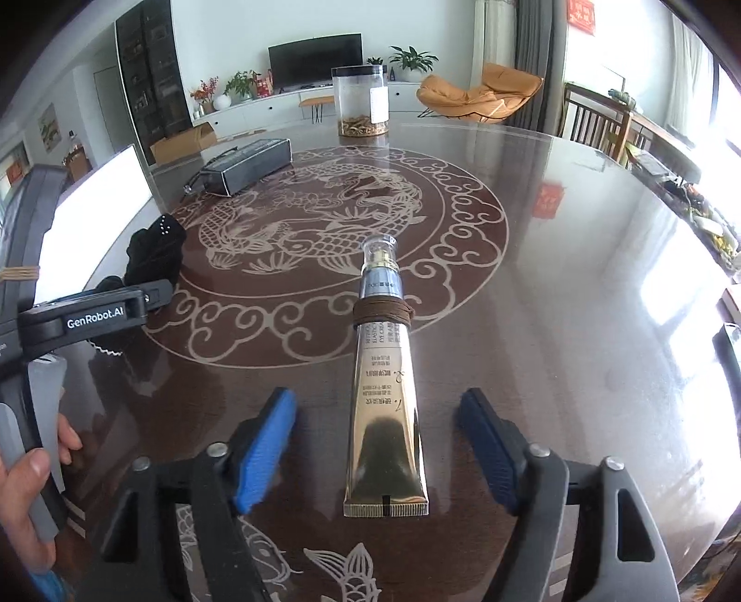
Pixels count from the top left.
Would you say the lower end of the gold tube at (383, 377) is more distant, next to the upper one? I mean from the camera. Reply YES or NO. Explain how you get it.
Ends: lower (386, 518); upper (379, 234)
Axis, upper to lower (right, down, forward): x=0.00, y=0.73, z=-0.68
Result: NO
